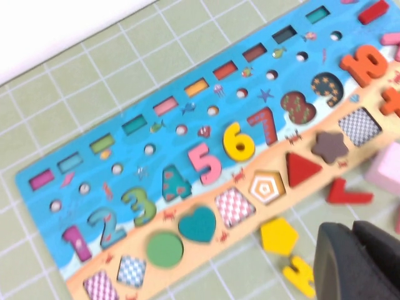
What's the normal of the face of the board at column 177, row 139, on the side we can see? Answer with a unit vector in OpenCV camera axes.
(-0.04, -0.31, -0.95)

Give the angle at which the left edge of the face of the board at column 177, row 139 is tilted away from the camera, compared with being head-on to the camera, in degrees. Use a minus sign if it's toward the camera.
6

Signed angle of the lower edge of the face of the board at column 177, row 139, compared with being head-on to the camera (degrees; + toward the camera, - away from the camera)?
20

